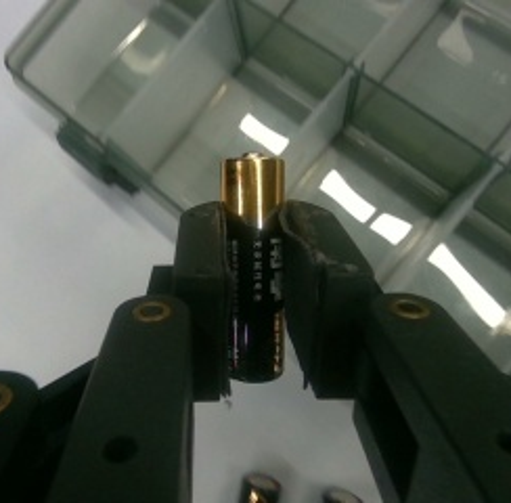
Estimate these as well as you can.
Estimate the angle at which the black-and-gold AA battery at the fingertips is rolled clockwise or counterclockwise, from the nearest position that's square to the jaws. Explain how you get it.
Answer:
Ends: upper (252,153); lower (261,380)
Axis, lower to upper (right, down, forward): (-0.04, -0.99, -0.17)
Fingers: (-0.08, -0.29, 0.95)
Result: 3° counterclockwise
